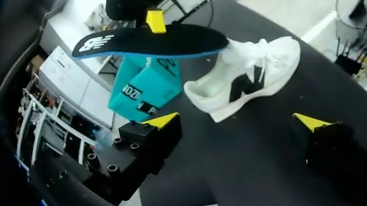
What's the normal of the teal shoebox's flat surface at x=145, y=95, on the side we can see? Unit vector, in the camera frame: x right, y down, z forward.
[0.14, 0.73, -0.66]

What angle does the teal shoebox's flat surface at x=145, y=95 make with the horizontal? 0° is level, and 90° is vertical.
89°

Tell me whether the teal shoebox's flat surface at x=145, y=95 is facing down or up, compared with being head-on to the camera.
Down

